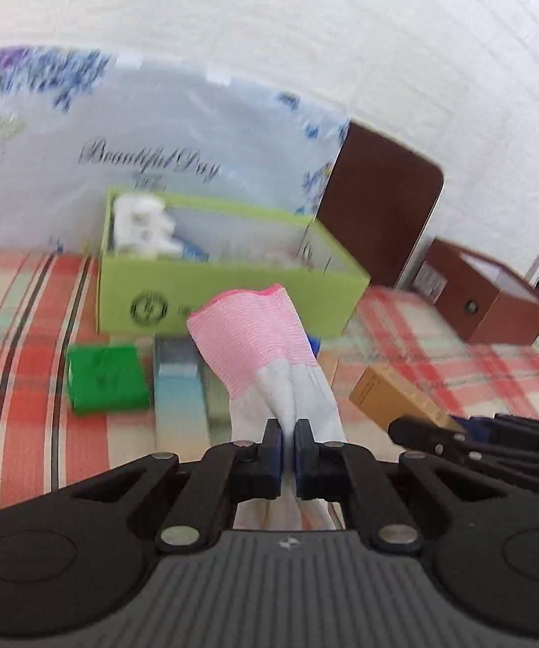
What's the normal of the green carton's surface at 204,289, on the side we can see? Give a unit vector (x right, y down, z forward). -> (0.31, 0.66, -0.68)
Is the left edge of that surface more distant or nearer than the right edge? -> Nearer
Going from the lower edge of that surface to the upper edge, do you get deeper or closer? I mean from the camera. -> Closer
